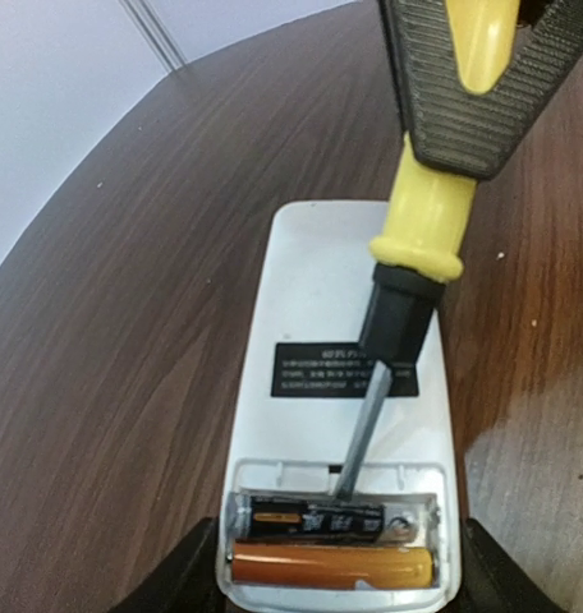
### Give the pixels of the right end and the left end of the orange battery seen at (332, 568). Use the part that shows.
(432, 567) and (231, 561)

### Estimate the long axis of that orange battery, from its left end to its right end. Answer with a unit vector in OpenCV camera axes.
(1.00, 0.06, -0.07)

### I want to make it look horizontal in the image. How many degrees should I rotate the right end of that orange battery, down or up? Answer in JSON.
{"turn": "up", "degrees": 2}

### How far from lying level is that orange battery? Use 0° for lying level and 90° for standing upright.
26°

